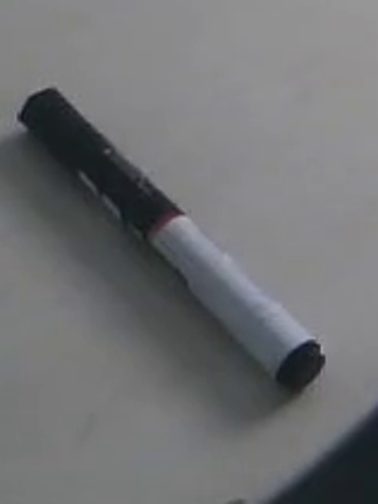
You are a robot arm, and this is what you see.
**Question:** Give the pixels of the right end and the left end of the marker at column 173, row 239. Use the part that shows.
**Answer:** column 314, row 376 and column 27, row 98

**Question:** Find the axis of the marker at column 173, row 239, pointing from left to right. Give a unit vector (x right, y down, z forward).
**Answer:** x=0.61, y=0.61, z=-0.51

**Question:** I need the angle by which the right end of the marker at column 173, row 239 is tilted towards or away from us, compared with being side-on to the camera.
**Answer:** 32° towards

